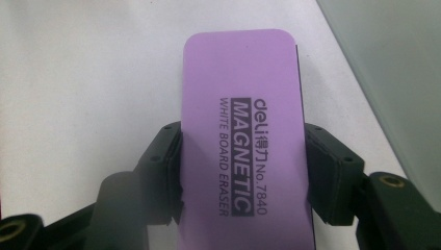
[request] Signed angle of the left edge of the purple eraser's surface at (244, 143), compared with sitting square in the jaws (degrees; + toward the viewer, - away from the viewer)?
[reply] -5
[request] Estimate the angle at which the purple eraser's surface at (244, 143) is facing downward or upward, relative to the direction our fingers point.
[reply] upward by 31°
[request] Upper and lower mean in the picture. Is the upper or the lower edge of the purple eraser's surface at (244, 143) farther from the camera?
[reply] the upper edge
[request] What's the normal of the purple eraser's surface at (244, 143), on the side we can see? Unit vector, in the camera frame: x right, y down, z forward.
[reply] (-0.08, -0.25, -0.97)
